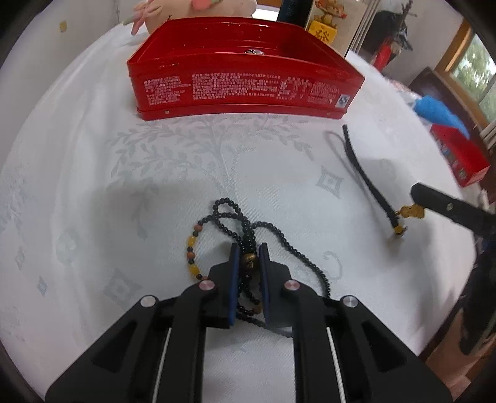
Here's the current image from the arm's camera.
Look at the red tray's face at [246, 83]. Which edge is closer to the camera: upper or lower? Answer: the upper edge
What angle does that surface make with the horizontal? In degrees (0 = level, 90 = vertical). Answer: 88°
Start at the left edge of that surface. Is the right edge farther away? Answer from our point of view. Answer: yes
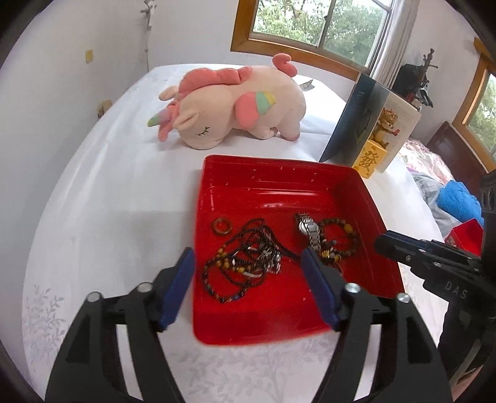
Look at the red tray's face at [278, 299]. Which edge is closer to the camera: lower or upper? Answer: the lower edge
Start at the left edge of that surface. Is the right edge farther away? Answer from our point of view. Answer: yes
